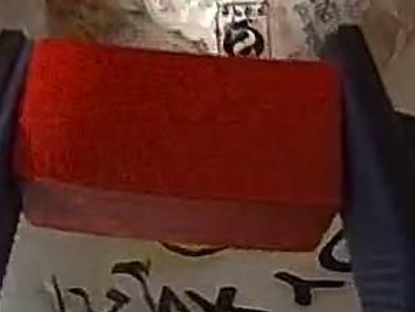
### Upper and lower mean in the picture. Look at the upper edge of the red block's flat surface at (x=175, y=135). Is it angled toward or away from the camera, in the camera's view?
Away from the camera

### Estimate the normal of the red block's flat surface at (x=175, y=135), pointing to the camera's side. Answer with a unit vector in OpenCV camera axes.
x=0.03, y=-0.31, z=-0.95

